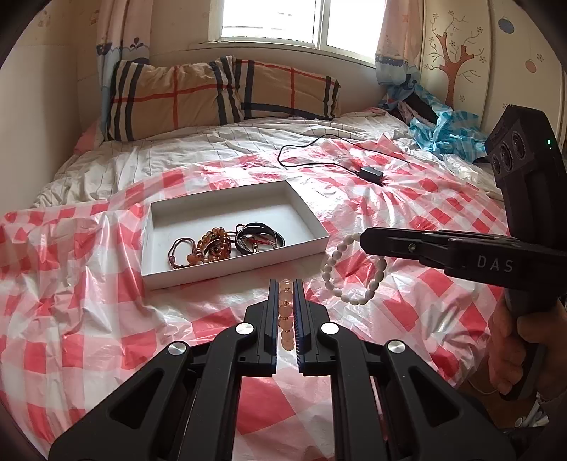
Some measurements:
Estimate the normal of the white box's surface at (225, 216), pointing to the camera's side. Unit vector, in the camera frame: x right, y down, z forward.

(0.09, -0.74, -0.67)

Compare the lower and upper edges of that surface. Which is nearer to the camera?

lower

